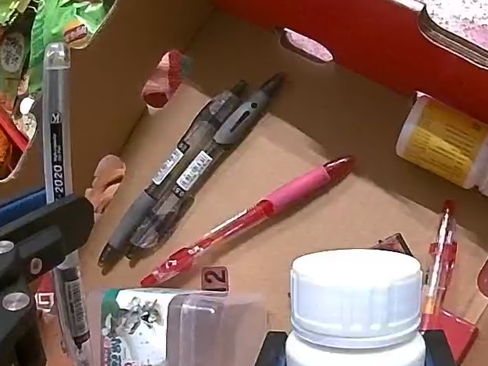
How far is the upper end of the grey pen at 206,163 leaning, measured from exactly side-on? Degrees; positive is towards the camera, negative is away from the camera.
5
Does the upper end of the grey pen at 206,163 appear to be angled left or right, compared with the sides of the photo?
right
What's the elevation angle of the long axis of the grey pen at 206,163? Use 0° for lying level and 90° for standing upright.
2 deg
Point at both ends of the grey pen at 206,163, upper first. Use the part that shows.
281,73 and 136,256
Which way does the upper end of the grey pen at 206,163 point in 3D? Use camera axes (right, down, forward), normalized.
[0.63, -0.77, -0.07]
